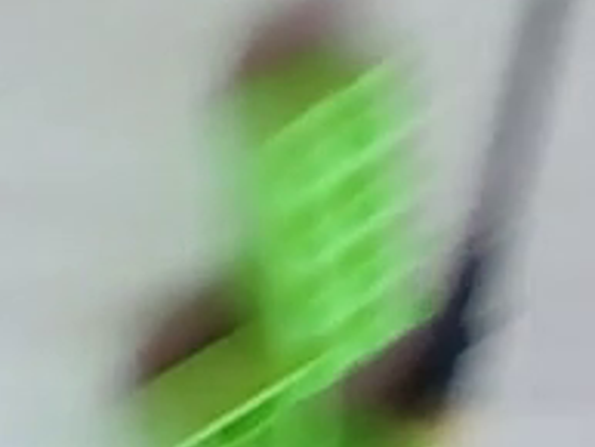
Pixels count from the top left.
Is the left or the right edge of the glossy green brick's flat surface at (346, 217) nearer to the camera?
left
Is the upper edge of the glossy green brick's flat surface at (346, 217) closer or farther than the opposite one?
closer
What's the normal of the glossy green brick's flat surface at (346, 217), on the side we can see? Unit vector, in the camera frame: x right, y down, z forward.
(0.65, 0.37, -0.66)
